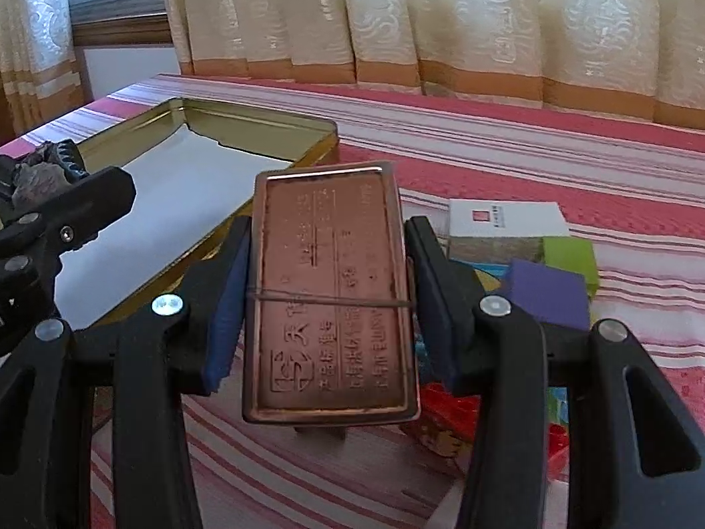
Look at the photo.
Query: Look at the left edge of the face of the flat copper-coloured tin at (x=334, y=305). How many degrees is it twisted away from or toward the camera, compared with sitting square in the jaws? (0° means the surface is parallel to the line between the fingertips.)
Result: away by 7 deg
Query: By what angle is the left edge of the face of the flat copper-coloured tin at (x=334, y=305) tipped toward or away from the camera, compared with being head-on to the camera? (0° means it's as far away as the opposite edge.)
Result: away by 7 deg
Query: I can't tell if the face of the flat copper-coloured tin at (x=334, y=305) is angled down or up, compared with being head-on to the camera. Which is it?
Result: up
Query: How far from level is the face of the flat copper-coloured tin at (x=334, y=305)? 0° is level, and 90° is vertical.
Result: 24 deg
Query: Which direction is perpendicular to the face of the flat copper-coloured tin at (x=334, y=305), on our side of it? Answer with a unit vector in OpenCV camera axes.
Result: x=-0.08, y=-0.39, z=-0.92
